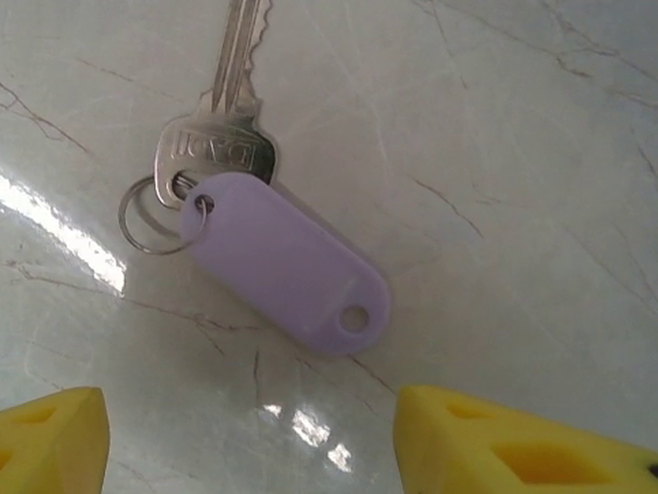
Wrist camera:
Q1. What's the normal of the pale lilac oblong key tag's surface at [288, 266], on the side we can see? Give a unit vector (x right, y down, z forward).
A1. [0.06, 0.20, -0.98]

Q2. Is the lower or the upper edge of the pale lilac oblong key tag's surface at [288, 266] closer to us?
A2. Upper

